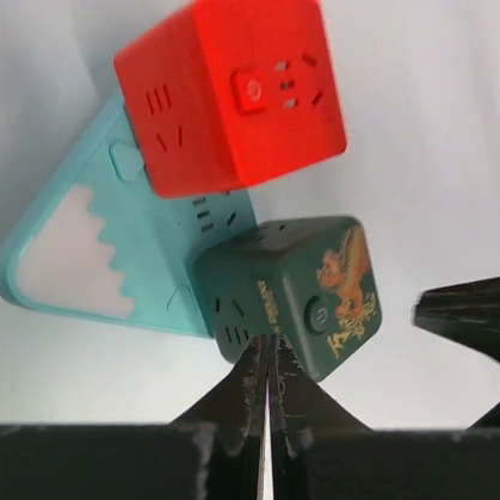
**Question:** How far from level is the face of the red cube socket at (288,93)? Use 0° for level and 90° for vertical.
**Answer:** 9 degrees

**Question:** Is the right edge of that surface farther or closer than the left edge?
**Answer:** farther

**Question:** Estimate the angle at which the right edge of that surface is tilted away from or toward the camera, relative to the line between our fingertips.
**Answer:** 38 degrees away

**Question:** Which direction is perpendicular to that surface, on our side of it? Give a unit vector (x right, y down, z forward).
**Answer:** x=0.57, y=0.06, z=-0.82

